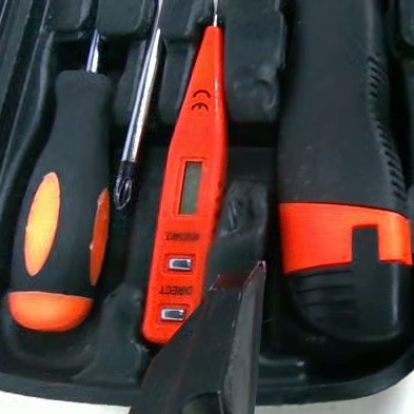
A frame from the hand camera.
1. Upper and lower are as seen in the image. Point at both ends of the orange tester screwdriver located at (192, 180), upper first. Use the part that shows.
(221, 2) and (166, 344)
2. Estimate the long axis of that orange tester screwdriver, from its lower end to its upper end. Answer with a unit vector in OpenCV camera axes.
x=0.14, y=-0.93, z=0.34
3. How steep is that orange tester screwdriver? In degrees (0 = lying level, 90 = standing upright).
1°
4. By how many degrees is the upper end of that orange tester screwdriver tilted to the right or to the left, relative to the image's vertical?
right by 9°
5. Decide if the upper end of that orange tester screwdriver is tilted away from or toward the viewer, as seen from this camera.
away
